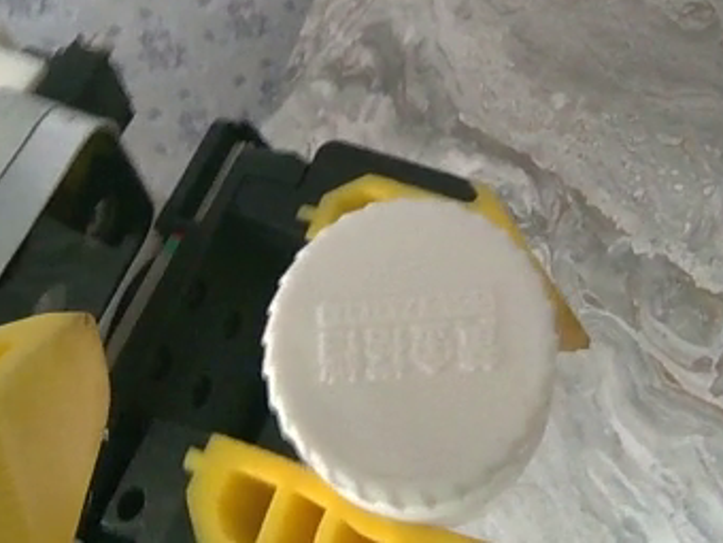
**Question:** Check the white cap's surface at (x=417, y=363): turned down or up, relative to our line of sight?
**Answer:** up

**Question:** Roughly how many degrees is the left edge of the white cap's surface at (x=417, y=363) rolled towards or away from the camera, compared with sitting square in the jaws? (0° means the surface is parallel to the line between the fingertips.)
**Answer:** away from the camera by 2°

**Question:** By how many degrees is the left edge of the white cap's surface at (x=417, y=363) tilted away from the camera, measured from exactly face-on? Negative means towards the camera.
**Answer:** 2

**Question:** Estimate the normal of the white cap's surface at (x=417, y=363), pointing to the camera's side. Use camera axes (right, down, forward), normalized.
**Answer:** [-0.10, -0.24, -0.97]

